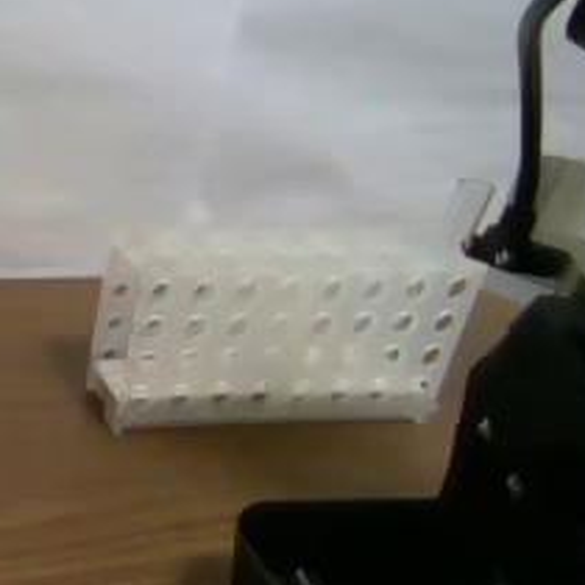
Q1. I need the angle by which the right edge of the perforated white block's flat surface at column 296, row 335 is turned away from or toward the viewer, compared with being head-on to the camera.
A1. away by 30°

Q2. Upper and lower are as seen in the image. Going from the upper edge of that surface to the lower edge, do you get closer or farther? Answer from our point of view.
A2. farther

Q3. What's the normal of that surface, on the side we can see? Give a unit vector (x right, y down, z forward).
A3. x=0.45, y=0.42, z=-0.79

